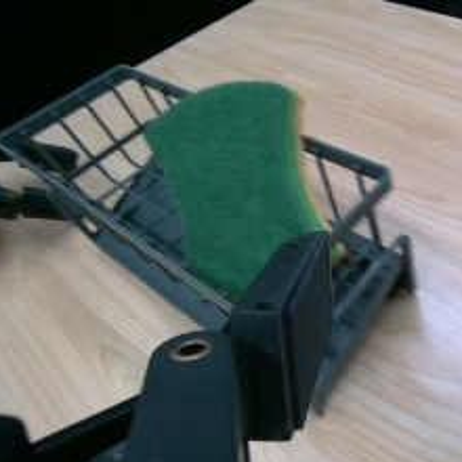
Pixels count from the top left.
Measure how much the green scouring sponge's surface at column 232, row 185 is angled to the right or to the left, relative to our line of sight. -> left by 32°
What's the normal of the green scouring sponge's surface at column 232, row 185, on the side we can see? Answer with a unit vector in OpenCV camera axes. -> x=-0.53, y=0.02, z=-0.84
